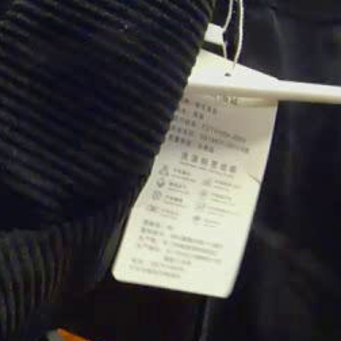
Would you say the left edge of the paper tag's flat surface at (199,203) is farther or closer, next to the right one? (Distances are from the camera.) Closer.
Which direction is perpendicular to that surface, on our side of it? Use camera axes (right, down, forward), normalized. (0.42, 0.03, -0.91)
